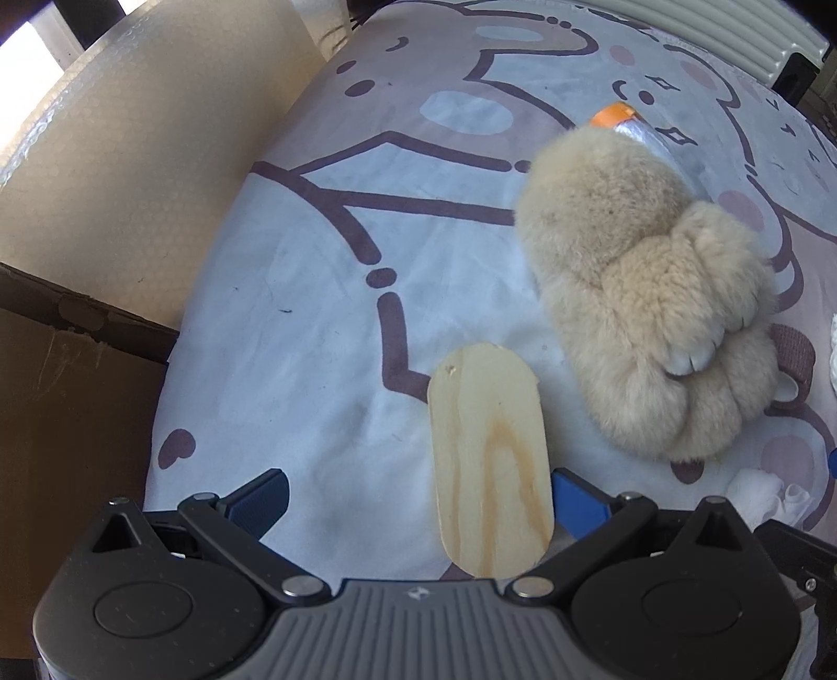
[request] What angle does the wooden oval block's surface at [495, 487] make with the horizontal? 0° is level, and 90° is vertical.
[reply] 5°.
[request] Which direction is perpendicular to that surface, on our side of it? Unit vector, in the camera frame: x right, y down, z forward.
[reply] [-0.19, -0.31, -0.93]
